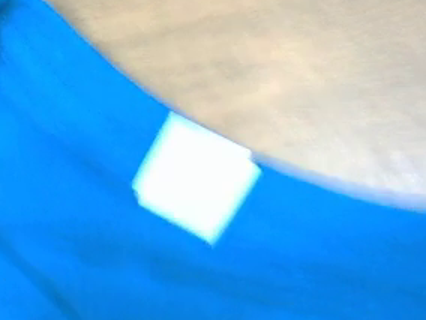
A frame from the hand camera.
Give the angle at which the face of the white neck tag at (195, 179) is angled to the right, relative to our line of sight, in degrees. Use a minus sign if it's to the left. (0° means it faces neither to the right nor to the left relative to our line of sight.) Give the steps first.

Normal (right, down, forward): (0.04, -0.07, -1.00)
Result: 1

